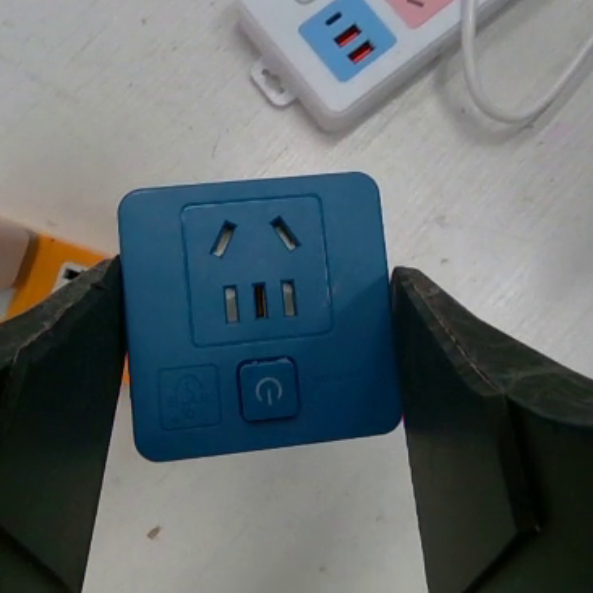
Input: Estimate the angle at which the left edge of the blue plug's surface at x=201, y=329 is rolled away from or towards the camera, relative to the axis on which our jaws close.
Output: 5° towards the camera
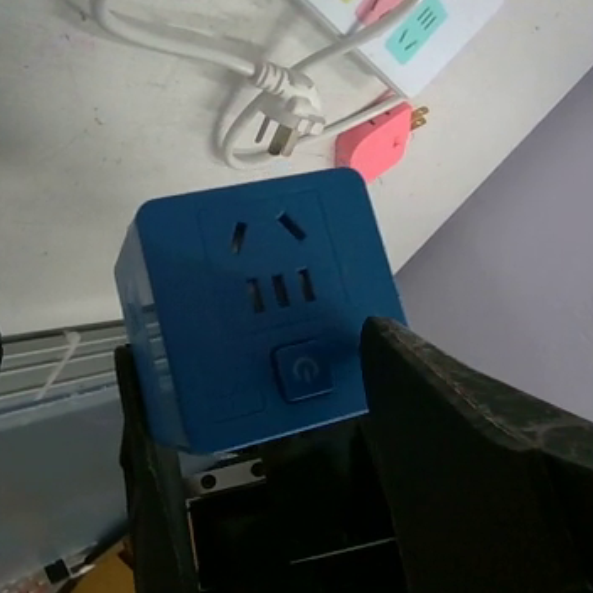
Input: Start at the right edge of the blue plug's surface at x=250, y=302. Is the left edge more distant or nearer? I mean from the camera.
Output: Nearer
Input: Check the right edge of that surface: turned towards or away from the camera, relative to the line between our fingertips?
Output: Away from the camera
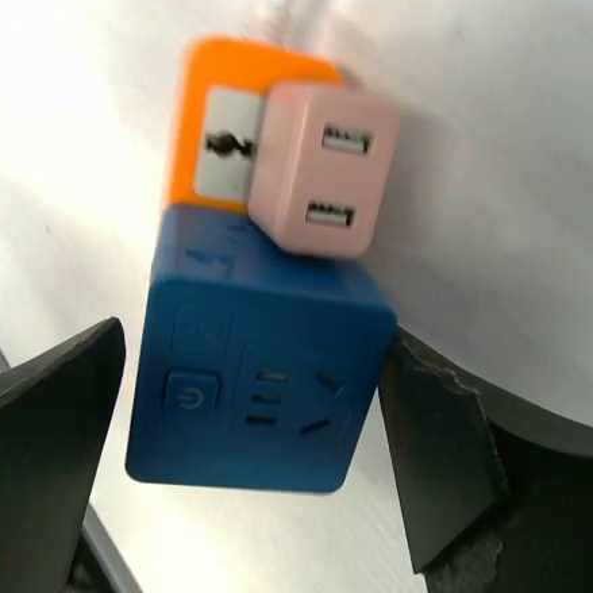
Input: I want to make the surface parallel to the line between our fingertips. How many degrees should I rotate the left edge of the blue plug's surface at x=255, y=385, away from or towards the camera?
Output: Turn it 8° away from the camera
